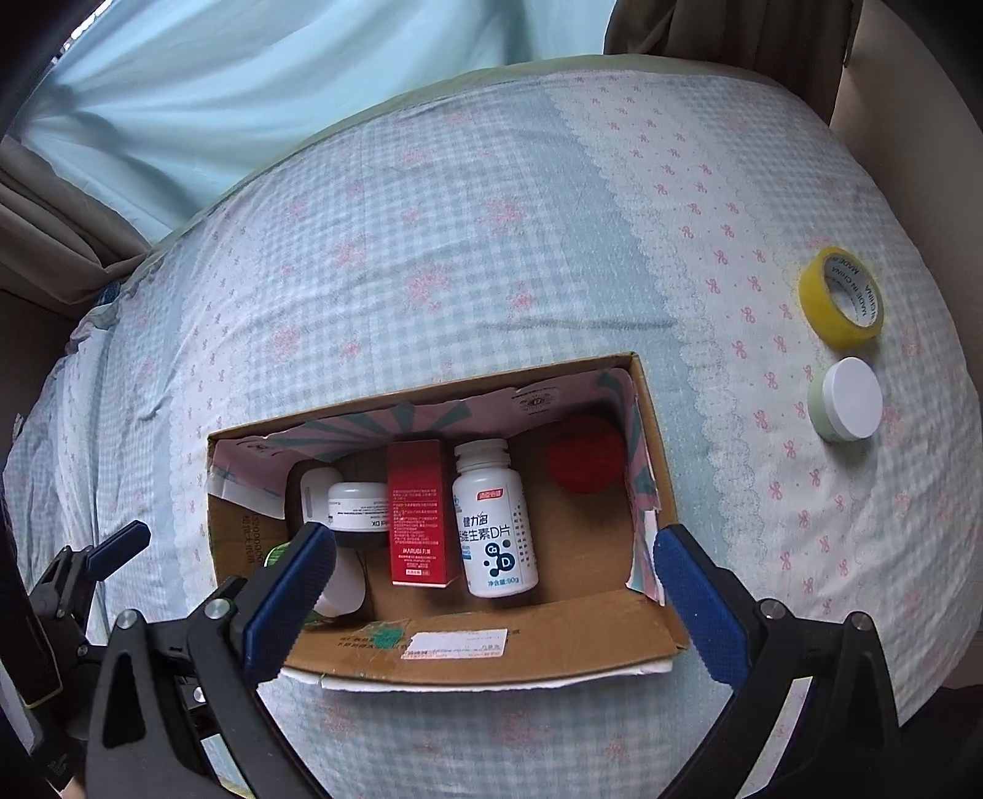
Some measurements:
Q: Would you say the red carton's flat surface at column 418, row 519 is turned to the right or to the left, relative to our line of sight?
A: Left
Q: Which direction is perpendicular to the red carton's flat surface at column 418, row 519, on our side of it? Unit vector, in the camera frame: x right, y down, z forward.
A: (-0.18, -0.25, -0.95)
